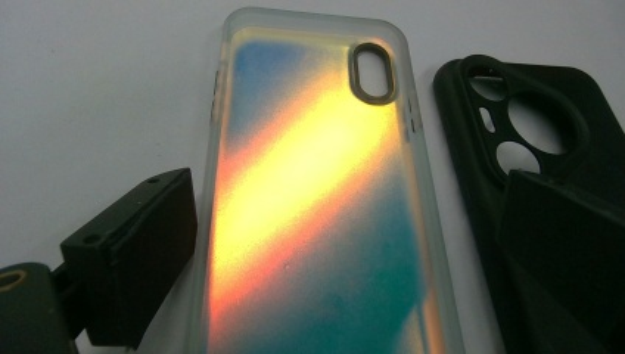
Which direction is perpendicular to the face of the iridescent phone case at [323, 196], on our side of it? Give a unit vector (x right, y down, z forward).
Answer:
(0.15, -0.41, -0.90)
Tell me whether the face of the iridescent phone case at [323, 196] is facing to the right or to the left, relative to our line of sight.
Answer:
to the right
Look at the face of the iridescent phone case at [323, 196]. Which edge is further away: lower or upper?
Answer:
the upper edge
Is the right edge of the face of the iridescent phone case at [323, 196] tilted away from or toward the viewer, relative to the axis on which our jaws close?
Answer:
away from the viewer
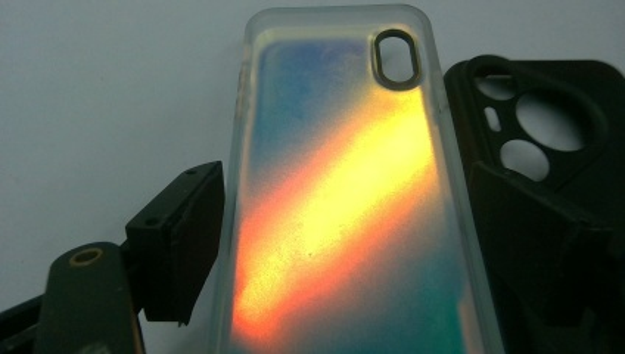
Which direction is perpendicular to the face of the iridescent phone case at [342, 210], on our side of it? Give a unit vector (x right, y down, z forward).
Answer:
(-0.05, -0.35, -0.93)
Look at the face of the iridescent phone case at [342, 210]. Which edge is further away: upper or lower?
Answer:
the upper edge
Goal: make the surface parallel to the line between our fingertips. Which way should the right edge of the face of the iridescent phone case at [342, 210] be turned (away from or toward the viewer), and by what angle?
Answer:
turn it away from the viewer by 3 degrees
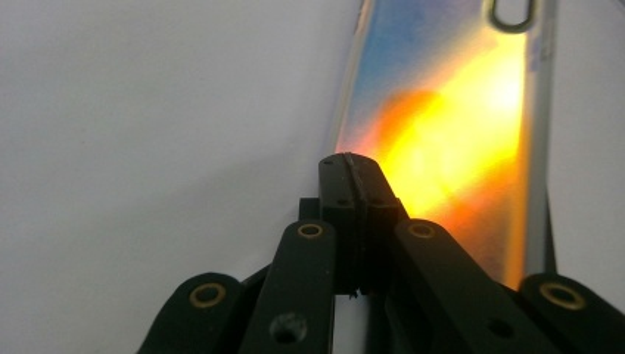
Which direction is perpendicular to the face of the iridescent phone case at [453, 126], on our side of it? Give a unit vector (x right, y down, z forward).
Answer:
(0.22, -0.26, -0.94)
